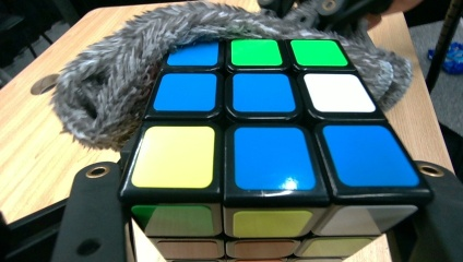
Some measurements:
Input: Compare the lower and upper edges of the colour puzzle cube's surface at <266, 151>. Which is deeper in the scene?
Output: upper
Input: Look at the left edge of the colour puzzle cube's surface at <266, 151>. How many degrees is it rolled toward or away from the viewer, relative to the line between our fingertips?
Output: 1 degree away
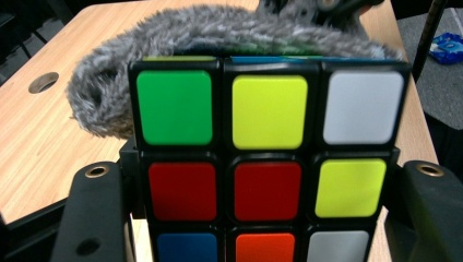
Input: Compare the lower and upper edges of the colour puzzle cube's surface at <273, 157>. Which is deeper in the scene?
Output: lower
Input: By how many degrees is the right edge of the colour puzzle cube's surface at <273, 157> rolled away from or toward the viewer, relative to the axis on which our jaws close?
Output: 1 degree toward
